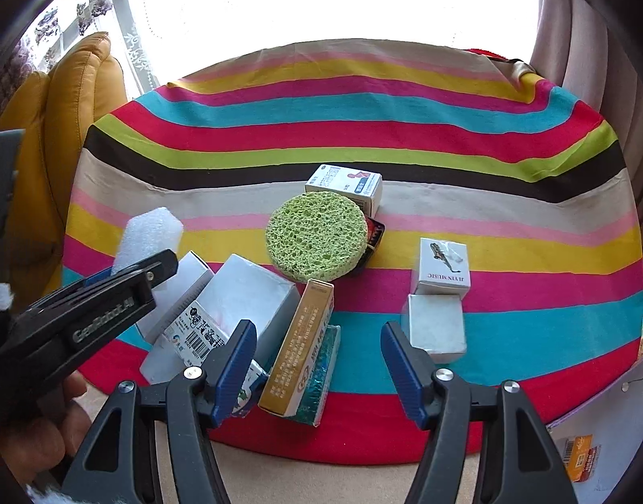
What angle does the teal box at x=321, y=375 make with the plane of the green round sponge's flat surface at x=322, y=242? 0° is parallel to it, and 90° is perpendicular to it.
7°

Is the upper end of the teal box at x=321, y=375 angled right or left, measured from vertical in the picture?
Right

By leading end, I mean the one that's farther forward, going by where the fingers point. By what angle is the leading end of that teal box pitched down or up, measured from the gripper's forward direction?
Up by 41°

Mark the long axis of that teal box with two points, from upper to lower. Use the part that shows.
x=336, y=325 and x=306, y=425

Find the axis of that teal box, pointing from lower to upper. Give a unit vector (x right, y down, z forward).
(0.27, -0.78, 0.57)

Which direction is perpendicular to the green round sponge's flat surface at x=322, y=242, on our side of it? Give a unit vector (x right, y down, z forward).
(-0.12, -0.51, -0.85)

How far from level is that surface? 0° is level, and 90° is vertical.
7°

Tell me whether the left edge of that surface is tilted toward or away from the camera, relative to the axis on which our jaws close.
Away

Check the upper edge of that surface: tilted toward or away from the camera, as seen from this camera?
Away

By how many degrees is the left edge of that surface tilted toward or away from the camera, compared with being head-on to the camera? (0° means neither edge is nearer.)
Away by 8°

